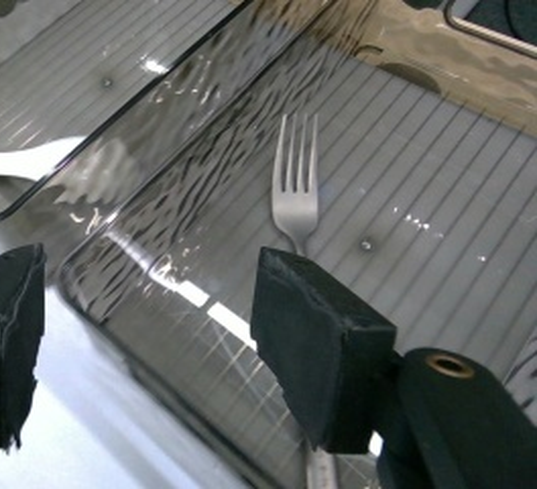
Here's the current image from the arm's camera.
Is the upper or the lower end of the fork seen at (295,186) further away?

upper

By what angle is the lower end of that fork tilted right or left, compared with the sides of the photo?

0°

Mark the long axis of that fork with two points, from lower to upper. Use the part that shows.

(295,255) and (294,114)

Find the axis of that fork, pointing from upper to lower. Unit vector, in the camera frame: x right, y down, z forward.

(-0.02, 0.89, -0.47)

